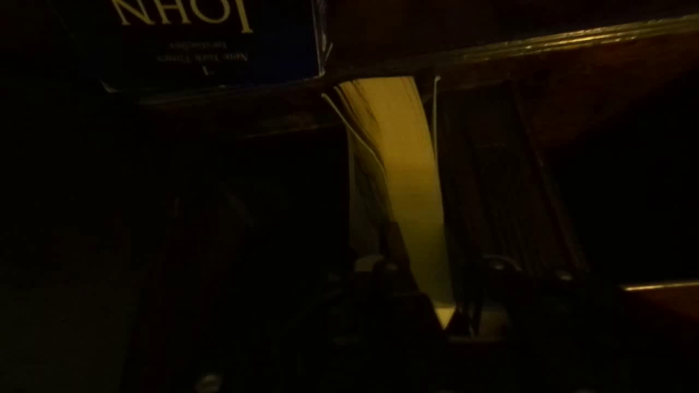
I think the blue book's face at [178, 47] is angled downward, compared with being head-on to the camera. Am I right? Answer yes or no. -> Yes
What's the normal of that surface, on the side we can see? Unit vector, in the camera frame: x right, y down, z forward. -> (0.05, 0.84, -0.55)
